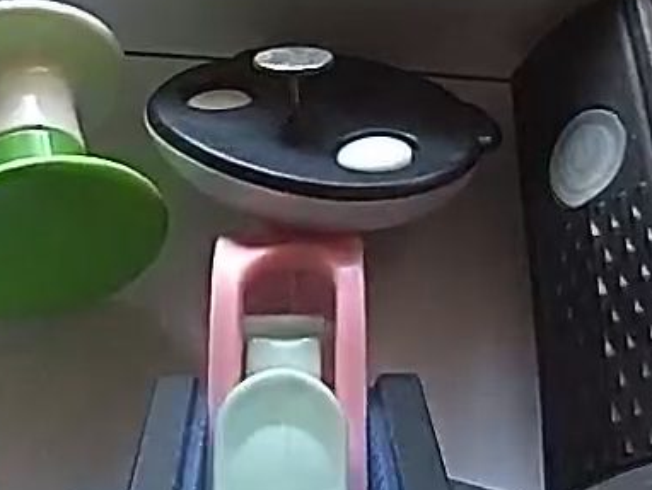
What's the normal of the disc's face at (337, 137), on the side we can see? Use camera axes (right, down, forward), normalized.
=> x=0.06, y=-0.74, z=-0.67
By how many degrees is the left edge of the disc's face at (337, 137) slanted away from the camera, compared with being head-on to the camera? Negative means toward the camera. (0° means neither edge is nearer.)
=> -6
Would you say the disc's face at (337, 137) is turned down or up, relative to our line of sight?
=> Up
